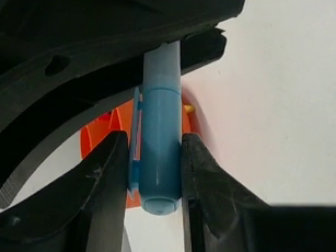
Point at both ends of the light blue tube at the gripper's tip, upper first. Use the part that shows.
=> (162, 40) and (159, 215)
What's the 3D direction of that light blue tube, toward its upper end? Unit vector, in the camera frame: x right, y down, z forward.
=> x=0.01, y=-0.91, z=0.42
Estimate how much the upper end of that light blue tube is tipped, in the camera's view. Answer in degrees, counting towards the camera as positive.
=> -26
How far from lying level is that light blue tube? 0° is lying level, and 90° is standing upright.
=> 14 degrees
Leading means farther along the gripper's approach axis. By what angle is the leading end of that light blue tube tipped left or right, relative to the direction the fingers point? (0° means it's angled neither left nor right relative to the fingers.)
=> Right by 1 degree
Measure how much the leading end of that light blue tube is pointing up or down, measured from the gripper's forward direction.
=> Up by 11 degrees
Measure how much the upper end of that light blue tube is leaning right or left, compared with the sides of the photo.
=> Right by 1 degree
